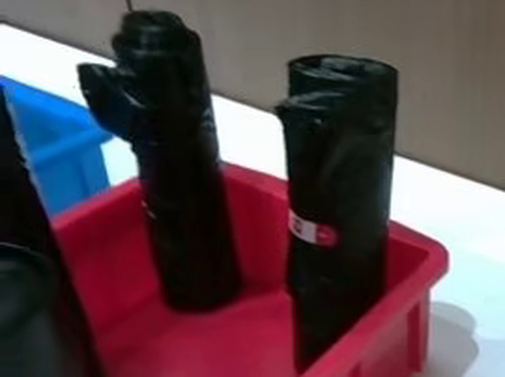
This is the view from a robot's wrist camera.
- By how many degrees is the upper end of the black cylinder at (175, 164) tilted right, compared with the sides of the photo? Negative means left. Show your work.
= Ends: upper (140, 11); lower (208, 309)
Result: -13
